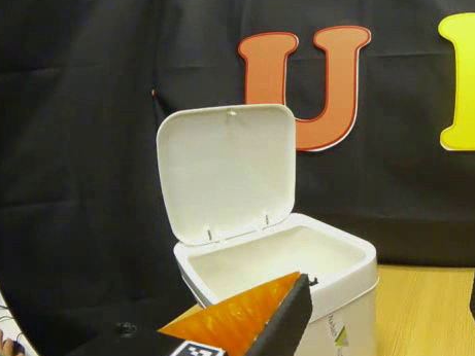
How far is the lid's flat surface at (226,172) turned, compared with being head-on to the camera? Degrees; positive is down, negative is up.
18
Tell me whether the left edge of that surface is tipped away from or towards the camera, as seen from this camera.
towards
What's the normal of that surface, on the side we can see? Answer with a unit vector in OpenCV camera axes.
[0.45, 0.29, -0.85]
